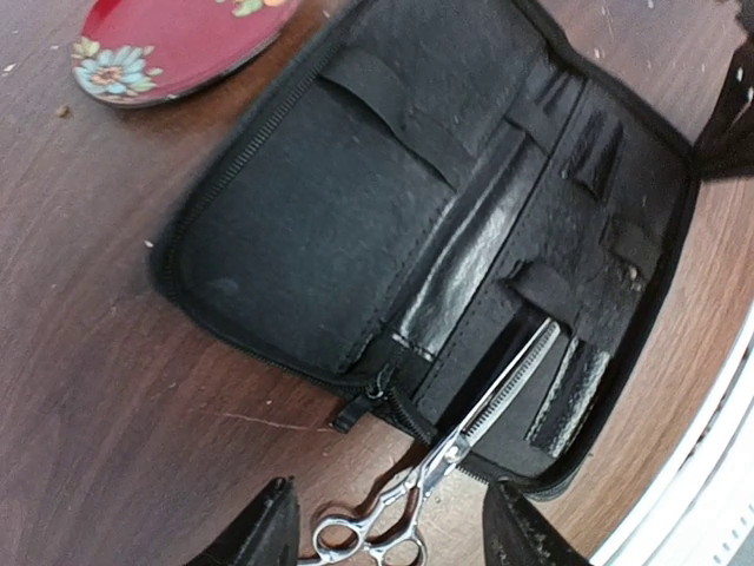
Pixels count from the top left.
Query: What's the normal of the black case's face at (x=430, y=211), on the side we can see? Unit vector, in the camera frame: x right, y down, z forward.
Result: [0.01, -0.10, -0.99]
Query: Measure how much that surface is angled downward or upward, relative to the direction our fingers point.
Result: 28° upward.
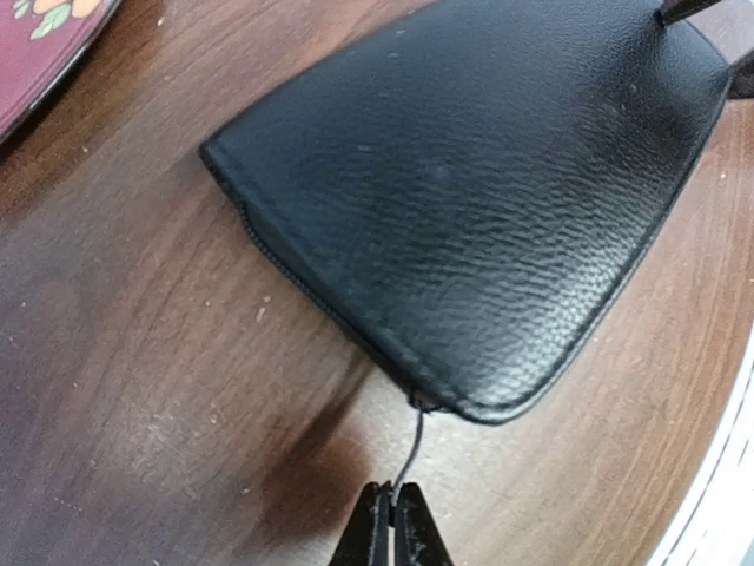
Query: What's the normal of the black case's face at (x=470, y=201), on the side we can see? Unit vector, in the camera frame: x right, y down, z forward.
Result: [0.10, -0.22, -0.97]
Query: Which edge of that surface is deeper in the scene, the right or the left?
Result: The right edge.
